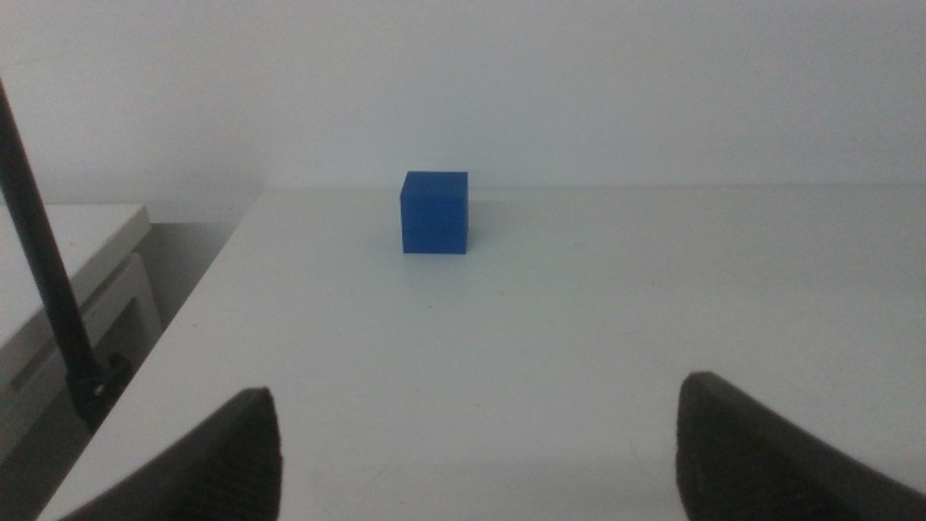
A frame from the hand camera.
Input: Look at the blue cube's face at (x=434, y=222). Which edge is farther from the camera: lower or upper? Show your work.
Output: Normal (right, down, forward): (-0.07, 0.57, -0.82)
Result: The lower edge
